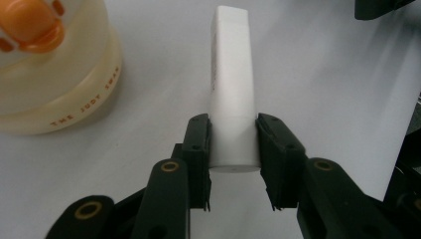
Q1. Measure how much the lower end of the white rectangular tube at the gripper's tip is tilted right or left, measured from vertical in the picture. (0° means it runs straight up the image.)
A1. right by 3°

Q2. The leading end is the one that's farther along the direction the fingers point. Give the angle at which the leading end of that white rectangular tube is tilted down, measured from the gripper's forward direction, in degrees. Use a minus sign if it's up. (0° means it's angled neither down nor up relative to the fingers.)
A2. -52

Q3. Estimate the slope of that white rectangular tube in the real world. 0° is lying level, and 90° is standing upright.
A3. 0°

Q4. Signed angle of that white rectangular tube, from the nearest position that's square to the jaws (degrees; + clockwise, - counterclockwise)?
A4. -1

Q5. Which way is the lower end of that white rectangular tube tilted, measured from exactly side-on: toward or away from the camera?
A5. toward

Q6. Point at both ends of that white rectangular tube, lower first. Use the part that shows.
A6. (x=236, y=171) and (x=227, y=5)

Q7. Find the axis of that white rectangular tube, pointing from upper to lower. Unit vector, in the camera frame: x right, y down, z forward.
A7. [0.01, 0.94, -0.34]

